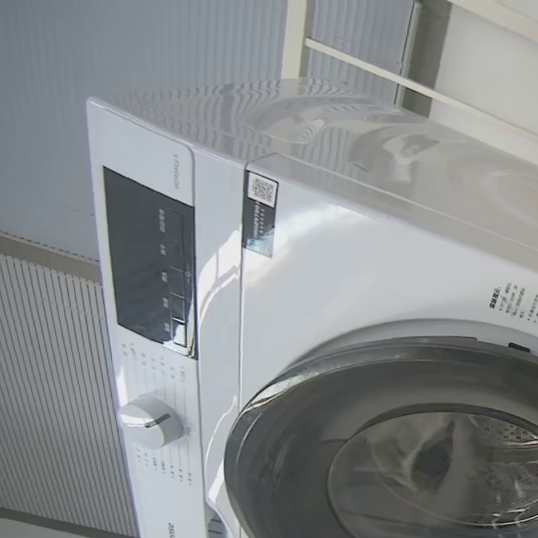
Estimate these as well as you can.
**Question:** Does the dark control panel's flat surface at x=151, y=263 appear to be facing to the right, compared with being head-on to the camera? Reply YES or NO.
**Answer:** NO

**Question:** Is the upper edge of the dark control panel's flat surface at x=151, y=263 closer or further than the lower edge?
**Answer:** closer

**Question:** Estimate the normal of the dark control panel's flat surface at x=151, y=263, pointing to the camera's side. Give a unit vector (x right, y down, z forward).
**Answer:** (-0.60, 0.33, -0.73)

